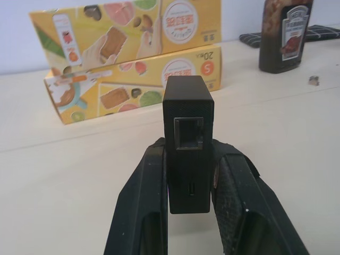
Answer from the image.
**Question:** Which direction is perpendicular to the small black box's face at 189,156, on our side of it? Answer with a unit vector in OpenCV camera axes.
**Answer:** x=-0.03, y=0.30, z=-0.95

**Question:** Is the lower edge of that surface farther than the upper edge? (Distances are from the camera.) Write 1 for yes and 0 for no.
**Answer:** 1

